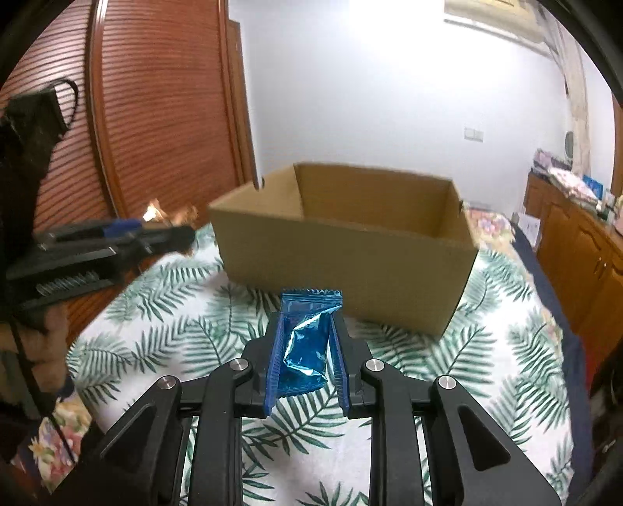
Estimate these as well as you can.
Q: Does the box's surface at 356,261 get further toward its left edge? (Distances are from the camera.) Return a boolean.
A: true
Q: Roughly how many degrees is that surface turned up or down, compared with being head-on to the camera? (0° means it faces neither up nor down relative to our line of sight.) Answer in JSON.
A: {"direction": "down", "degrees": 37}
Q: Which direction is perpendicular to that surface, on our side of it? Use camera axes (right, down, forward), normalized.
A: (-0.40, 0.55, -0.73)
